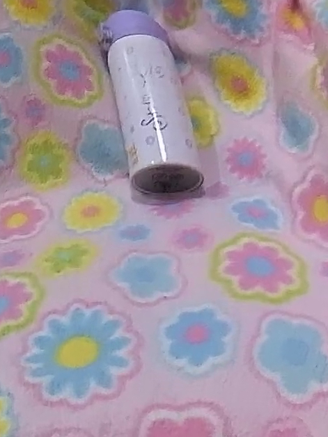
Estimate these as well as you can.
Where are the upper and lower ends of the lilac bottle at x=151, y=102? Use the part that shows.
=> x=122, y=9 and x=173, y=197
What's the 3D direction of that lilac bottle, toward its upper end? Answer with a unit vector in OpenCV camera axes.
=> [-0.12, -0.91, 0.40]
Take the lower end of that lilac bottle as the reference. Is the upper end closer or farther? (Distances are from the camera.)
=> Farther
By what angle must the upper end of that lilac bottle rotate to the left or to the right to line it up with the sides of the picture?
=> Turn it right by 15°
